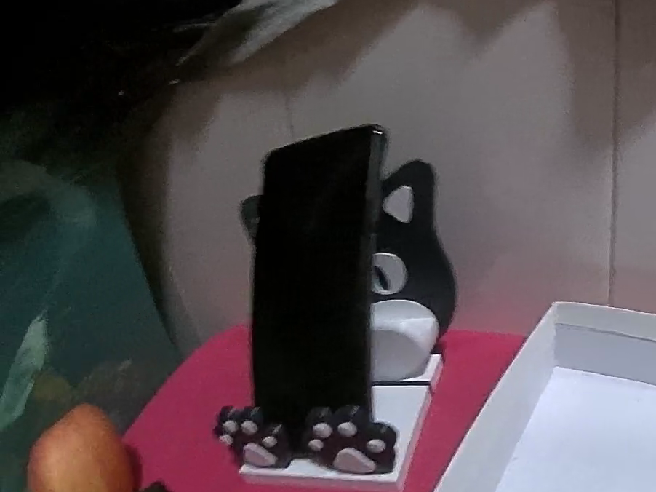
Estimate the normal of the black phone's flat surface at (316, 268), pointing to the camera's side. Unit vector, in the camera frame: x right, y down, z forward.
(-0.53, -0.16, -0.83)
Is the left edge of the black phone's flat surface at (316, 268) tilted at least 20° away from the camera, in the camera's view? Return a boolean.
true
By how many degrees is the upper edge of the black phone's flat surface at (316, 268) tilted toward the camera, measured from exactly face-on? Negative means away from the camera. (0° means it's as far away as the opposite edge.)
-8
